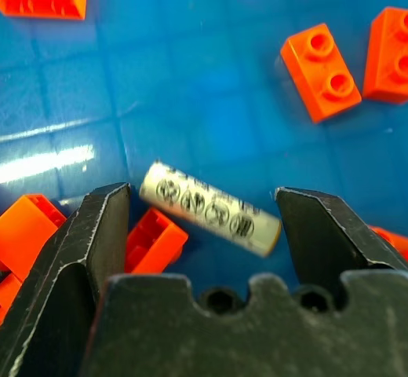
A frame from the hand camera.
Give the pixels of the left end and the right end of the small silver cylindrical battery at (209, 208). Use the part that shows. (145, 176) and (276, 241)
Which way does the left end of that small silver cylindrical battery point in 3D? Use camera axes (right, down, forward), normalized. (-0.90, -0.44, 0.04)
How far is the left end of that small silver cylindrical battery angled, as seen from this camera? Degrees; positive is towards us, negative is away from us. 0
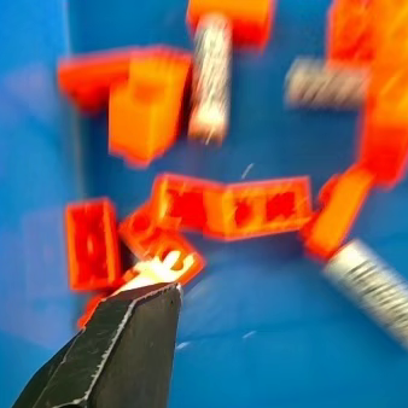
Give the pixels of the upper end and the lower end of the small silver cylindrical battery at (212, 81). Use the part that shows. (217, 13) and (207, 143)
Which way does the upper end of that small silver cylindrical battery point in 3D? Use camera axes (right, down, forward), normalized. (0.08, -0.92, 0.38)
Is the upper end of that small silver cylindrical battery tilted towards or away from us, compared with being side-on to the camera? away
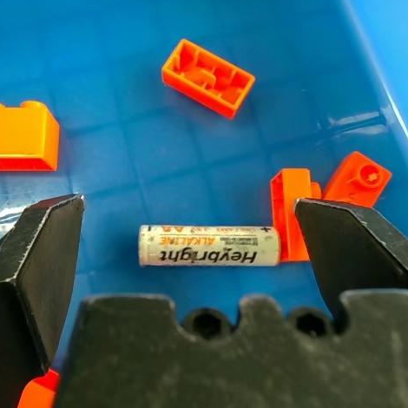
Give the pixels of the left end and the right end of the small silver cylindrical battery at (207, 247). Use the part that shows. (139, 245) and (279, 248)
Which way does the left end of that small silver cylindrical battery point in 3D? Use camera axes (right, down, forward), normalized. (-0.99, -0.03, -0.15)
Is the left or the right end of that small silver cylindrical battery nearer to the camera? left
